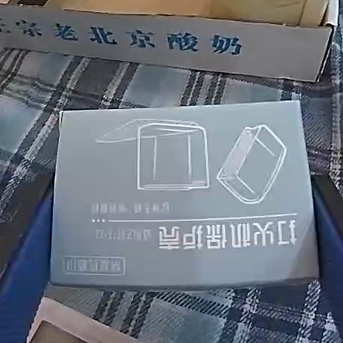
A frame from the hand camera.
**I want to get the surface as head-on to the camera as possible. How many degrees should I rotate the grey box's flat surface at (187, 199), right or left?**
Turn it 1 degree right

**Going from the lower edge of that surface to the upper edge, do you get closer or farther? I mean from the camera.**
Farther

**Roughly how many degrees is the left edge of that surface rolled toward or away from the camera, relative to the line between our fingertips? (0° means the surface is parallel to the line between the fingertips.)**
3 degrees away from the camera

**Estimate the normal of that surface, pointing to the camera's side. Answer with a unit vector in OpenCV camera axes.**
x=-0.06, y=-0.31, z=-0.95

